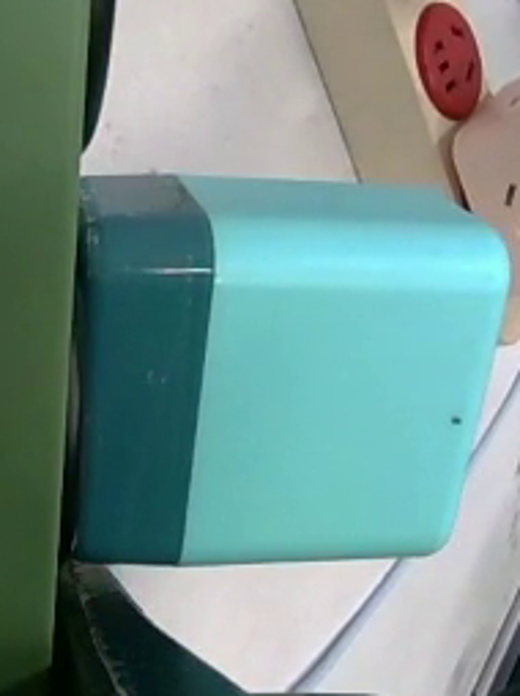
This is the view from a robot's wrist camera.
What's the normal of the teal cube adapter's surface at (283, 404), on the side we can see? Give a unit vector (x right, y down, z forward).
(0.28, 0.32, -0.91)
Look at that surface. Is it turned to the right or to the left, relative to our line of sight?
Right.
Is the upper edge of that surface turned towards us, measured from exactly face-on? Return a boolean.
True
